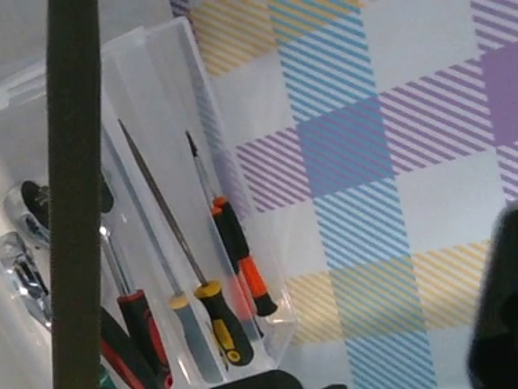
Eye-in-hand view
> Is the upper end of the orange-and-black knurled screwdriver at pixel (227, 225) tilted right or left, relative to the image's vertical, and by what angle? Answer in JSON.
{"direction": "left", "degrees": 26}
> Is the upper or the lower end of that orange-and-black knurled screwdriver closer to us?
upper
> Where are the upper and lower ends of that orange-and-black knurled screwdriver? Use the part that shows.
(183, 134) and (270, 315)
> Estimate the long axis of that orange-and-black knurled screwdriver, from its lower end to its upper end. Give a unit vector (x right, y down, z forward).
x=-0.42, y=-0.88, z=-0.23
